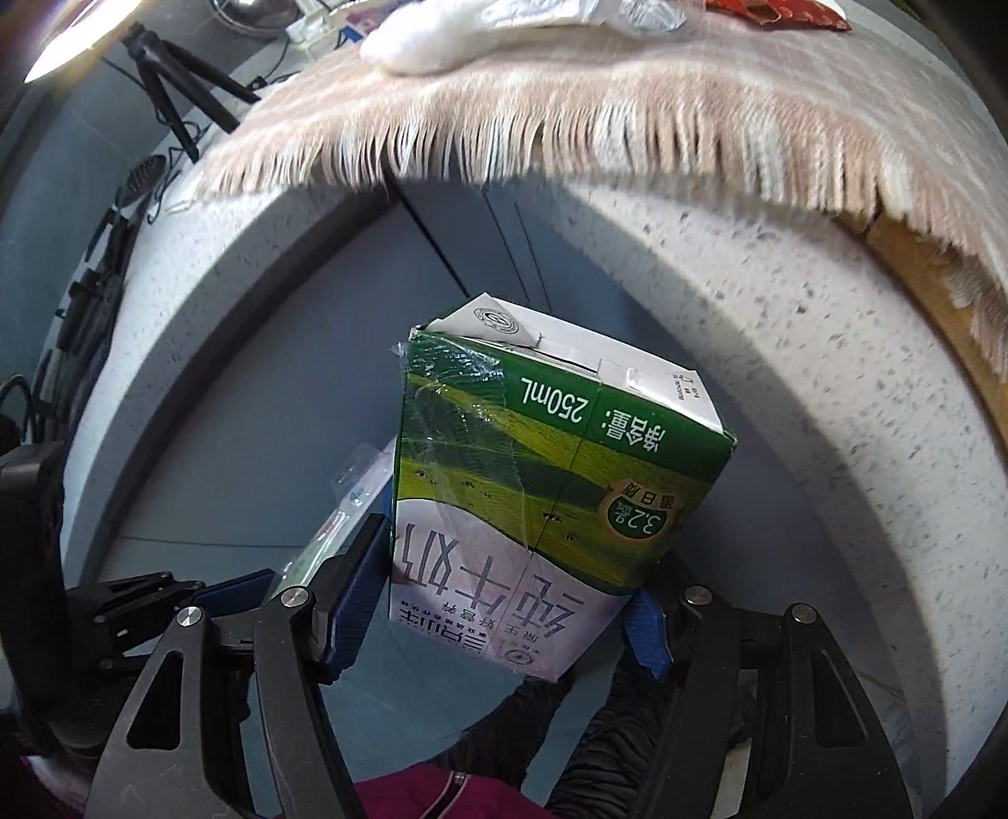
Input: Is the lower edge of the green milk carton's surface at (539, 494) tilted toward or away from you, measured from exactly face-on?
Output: away from me
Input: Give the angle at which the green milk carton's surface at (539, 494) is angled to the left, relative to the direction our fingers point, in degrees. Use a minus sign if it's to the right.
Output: 18
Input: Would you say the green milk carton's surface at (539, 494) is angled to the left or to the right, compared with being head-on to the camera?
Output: to the left
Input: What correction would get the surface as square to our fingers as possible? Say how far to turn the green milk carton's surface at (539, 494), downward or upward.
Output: turn it upward by 7 deg
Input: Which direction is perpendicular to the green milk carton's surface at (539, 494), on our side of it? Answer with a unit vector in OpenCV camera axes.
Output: (-0.29, 0.33, -0.90)
